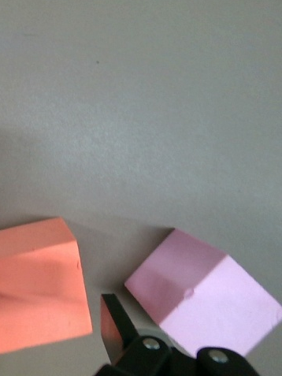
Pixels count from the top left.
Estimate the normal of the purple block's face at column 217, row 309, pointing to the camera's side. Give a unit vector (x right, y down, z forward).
x=0.39, y=0.15, z=-0.91
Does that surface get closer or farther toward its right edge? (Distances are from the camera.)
farther
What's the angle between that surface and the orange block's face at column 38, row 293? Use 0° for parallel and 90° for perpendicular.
2 degrees
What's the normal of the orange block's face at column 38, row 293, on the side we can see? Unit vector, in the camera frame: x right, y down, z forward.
x=0.38, y=0.13, z=-0.92
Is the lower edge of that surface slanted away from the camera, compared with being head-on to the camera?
yep
